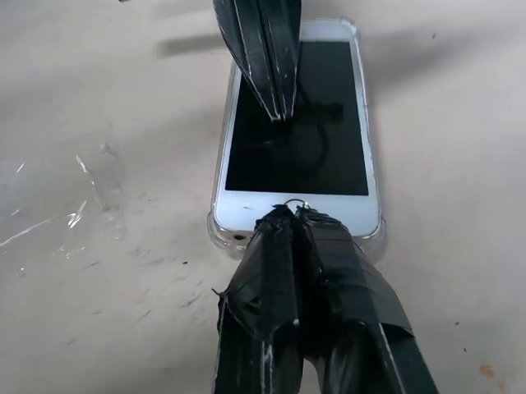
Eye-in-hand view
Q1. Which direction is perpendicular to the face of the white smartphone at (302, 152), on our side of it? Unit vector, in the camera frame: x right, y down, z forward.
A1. x=-0.04, y=-0.45, z=-0.89

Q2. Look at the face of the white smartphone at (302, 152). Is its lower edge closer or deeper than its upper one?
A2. closer

